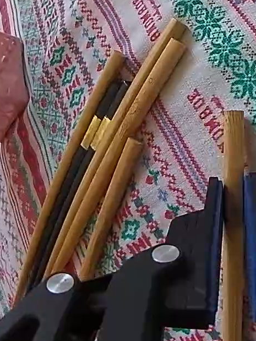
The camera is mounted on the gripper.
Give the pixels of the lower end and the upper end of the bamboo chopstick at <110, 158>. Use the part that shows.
<52, 278> and <177, 40>
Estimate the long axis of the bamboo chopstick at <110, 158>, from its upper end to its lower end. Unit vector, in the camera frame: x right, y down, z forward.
[-0.44, 0.77, 0.46]
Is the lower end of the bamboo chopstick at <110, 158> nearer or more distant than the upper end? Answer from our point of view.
More distant.
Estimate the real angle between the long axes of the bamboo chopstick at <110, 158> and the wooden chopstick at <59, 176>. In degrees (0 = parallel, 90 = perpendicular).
2 deg.
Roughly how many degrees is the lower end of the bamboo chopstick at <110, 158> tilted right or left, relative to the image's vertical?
28 deg left.
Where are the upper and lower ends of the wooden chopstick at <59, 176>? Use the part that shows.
<119, 52> and <15, 304>
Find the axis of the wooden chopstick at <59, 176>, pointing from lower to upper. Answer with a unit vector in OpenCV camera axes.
[0.43, -0.79, -0.44]
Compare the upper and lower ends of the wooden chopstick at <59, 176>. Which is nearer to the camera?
The upper end.
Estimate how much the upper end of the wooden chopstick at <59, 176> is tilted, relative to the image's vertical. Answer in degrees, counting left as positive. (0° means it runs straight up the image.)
-22
